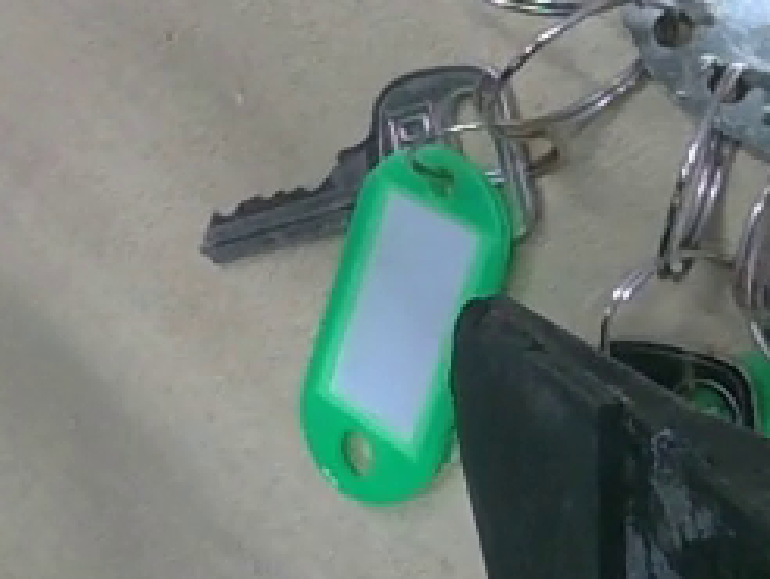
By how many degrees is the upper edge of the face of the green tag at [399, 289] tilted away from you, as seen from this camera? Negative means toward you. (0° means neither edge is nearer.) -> -5
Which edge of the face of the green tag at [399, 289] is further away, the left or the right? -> Left
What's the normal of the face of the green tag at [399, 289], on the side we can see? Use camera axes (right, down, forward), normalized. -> x=-0.53, y=0.08, z=-0.84
